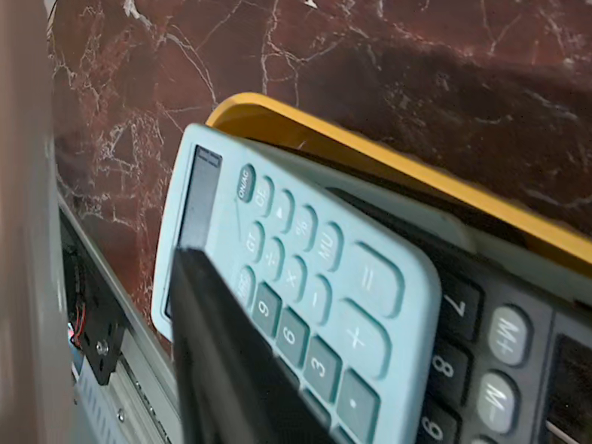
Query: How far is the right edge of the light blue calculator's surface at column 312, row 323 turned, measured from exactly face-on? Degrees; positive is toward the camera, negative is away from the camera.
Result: 47
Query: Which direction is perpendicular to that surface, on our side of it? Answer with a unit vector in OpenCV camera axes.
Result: (-0.74, -0.02, -0.68)
